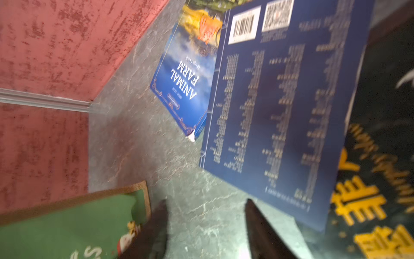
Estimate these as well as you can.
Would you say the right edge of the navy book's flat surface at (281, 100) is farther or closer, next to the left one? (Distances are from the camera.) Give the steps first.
Normal (right, down, forward): x=-0.66, y=-0.07, z=-0.75
Result: closer

